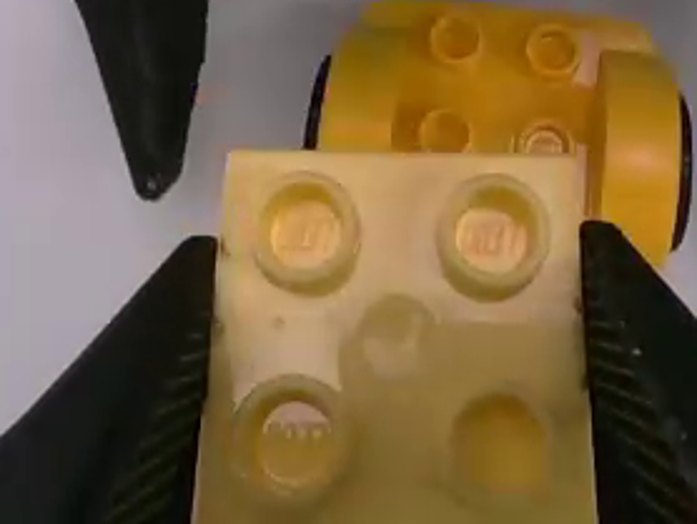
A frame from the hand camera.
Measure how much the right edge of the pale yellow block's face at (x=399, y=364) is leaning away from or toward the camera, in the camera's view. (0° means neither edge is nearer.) toward by 3°
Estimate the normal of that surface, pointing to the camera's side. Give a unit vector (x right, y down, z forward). (-0.10, -0.11, -0.99)
